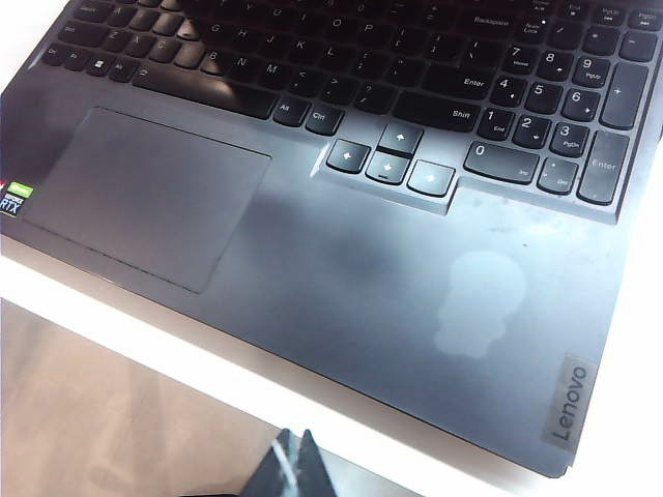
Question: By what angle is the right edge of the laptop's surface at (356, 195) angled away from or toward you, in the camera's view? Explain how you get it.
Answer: Normal (right, down, forward): (-0.22, -0.36, -0.91)
Result: Toward by 11°

